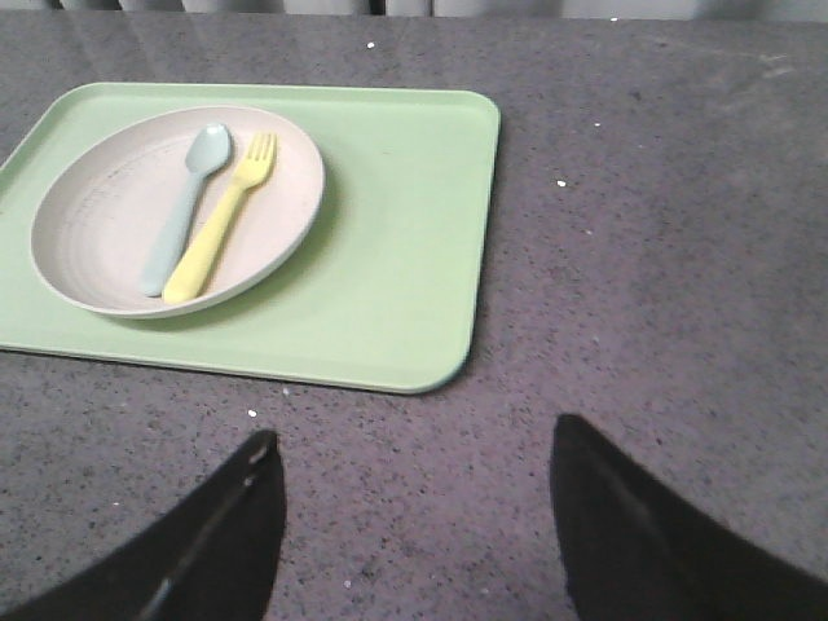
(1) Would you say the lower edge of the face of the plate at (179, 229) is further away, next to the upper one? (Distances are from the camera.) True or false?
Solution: False
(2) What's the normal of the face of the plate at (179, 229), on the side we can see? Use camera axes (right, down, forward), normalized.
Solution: (-0.07, -0.60, -0.80)
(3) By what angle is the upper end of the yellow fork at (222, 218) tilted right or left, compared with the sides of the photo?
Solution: Right by 30°
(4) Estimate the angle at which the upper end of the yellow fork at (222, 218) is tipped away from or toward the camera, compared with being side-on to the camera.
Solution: Away from the camera by 37°
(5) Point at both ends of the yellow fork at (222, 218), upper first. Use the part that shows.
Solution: (272, 133) and (171, 304)
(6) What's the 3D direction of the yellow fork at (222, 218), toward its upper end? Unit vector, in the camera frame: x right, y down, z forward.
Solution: (0.23, -0.78, 0.58)
